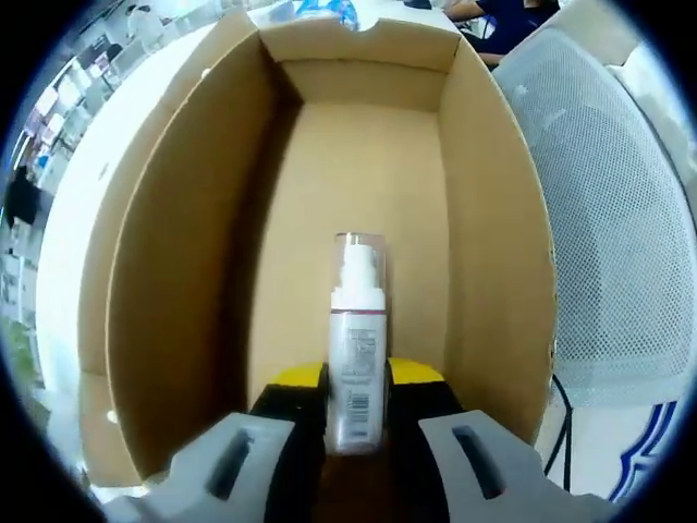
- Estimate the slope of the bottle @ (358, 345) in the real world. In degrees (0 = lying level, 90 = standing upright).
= 7°.
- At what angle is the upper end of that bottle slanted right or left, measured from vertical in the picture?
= Right by 1°.
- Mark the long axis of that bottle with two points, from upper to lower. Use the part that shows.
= (361, 234) and (355, 454)
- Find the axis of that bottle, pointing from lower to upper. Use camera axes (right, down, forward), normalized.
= (0.04, -0.94, 0.35)
